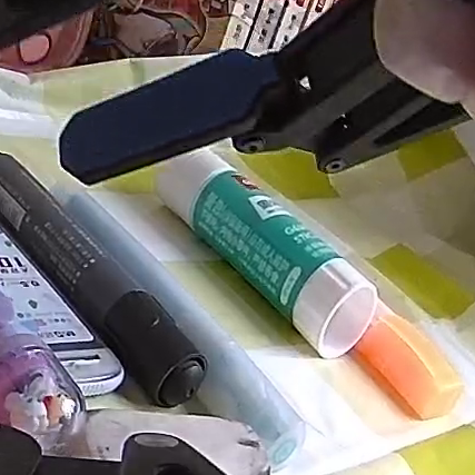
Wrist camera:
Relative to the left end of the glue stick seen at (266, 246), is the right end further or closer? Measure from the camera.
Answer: closer
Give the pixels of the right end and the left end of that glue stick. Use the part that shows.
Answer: (359, 339) and (166, 157)
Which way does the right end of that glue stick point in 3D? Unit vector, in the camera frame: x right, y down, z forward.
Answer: [0.60, 0.51, -0.62]
